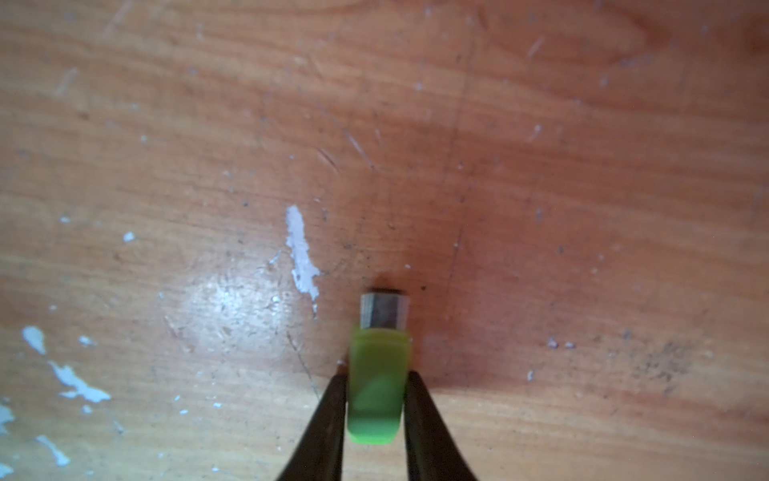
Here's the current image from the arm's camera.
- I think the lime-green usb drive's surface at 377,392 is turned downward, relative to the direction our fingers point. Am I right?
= No.
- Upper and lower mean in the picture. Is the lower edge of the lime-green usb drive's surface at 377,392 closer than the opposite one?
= No.
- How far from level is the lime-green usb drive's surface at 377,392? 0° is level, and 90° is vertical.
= 9°.
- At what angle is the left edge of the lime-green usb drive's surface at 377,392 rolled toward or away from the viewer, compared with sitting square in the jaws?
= 2° toward.
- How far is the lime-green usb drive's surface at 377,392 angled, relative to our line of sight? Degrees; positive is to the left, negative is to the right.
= -3
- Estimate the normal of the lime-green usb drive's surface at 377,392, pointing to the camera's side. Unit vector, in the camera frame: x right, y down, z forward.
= x=0.06, y=0.17, z=-0.98
